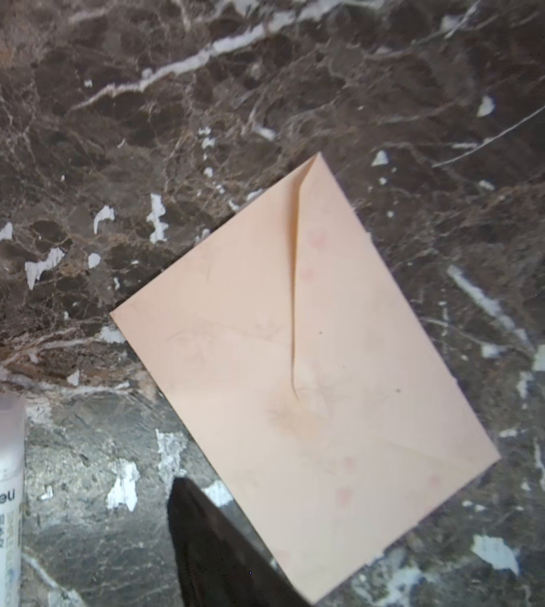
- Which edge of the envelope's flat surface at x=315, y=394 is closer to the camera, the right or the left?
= left
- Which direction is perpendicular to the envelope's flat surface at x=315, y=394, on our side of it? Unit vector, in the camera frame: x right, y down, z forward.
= (0.57, 0.05, -0.82)
